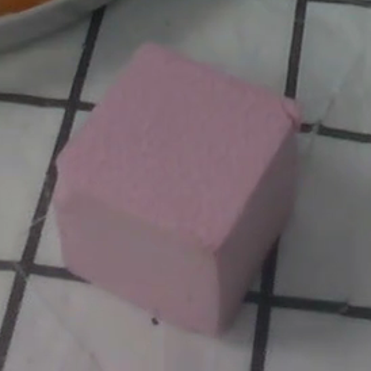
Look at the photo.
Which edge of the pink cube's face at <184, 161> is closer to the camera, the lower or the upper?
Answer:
Lower
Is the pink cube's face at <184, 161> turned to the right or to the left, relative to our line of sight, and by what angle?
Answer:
1° left
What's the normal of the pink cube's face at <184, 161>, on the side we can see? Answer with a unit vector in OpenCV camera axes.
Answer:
x=-0.02, y=-0.53, z=-0.85
